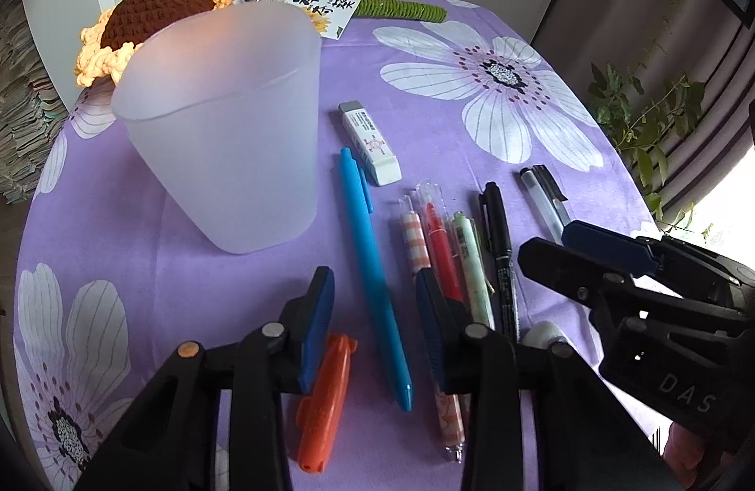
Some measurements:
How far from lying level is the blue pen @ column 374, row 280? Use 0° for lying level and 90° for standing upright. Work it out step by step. Ends: lower column 406, row 411; upper column 345, row 147
Axis, upper to lower (right, down, forward): x=0.22, y=0.91, z=-0.36
Up: x=0.14, y=-0.37, z=-0.92
Result: 1°.
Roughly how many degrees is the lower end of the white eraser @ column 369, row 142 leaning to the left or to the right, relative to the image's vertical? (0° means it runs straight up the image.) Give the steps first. Ends: lower column 393, row 184; upper column 346, row 100
Result: To the right by 29°.
